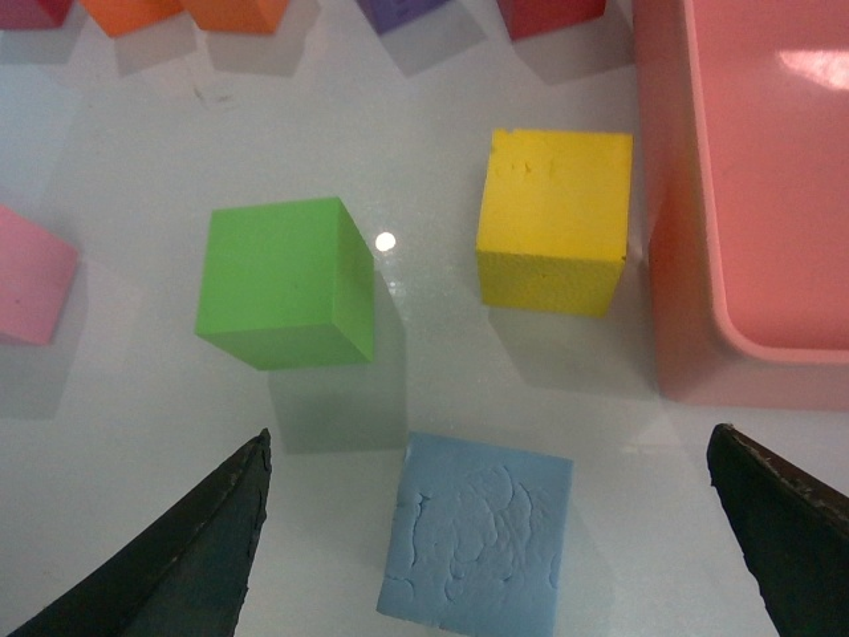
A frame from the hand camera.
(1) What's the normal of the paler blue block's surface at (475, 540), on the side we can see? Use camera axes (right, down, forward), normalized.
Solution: [-0.14, -0.37, -0.92]
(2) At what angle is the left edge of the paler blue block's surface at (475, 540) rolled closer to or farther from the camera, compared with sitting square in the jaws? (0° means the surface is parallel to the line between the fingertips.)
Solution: farther by 9 degrees
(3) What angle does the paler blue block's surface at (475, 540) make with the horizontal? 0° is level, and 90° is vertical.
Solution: 2 degrees
